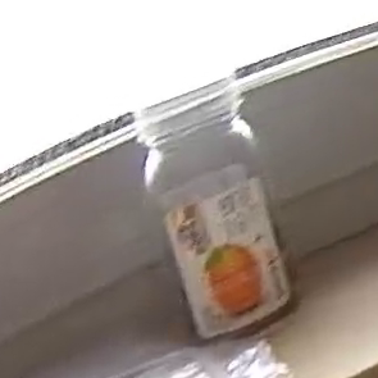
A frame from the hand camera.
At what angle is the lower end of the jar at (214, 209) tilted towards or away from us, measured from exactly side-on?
2 deg towards
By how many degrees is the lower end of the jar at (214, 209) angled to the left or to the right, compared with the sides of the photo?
16 deg right
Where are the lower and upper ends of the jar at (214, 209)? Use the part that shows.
(251, 329) and (184, 88)
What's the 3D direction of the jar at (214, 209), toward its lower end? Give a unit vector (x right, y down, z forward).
[0.32, 0.95, -0.06]
